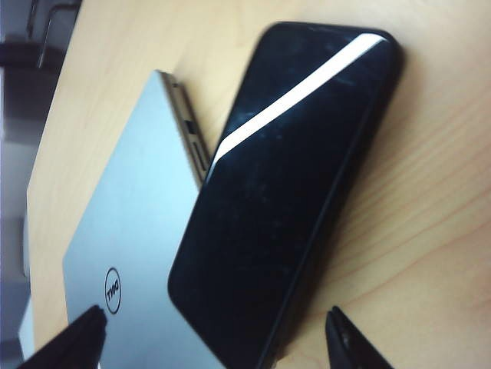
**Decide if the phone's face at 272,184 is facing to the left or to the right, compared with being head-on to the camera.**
to the left

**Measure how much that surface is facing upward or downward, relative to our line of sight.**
upward by 10 degrees

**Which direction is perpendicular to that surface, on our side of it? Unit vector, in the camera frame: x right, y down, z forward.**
[-0.67, -0.14, -0.72]

